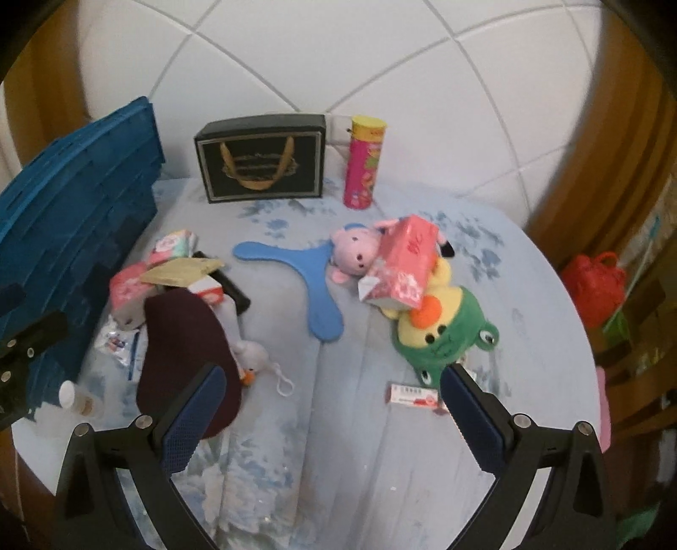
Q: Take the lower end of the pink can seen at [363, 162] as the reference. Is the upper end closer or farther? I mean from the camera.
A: closer
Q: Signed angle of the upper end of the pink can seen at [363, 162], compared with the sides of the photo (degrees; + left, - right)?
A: -9
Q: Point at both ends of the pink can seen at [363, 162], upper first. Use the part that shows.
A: [370, 116] and [355, 209]
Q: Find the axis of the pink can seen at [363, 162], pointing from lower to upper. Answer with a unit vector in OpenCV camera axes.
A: x=0.09, y=-0.62, z=-0.78
